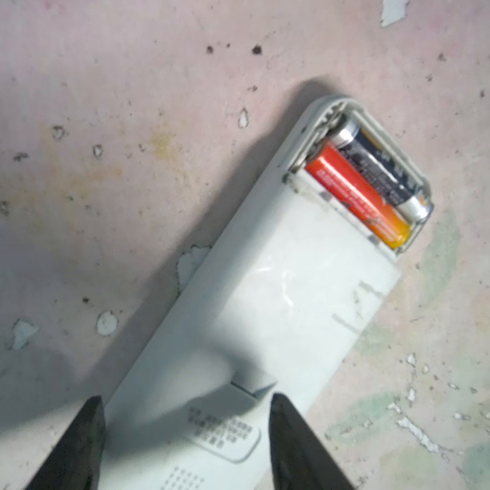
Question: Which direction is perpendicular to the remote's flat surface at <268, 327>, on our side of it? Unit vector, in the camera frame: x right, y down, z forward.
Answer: x=0.37, y=0.20, z=-0.91

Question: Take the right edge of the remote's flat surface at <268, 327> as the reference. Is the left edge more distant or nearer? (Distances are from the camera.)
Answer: nearer

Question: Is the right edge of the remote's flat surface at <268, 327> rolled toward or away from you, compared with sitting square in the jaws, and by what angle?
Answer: away by 11 deg

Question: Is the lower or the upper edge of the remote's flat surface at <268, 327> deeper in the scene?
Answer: lower

